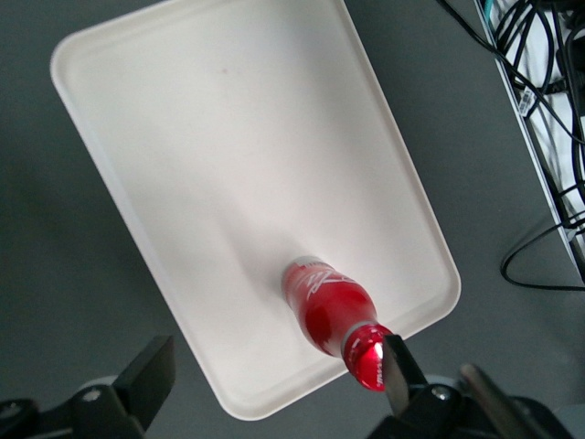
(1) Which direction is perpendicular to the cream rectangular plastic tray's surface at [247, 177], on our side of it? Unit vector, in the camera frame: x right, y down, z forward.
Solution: [0.15, 0.03, -0.99]
